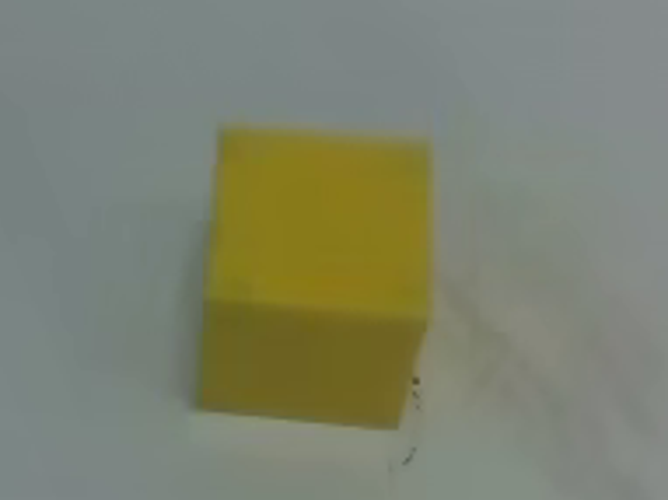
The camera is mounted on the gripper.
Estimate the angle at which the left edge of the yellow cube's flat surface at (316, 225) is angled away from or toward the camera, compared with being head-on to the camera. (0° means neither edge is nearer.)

Toward by 6°.

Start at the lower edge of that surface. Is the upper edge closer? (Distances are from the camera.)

Nope.

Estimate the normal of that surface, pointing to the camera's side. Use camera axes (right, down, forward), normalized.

[0.09, -0.55, -0.83]

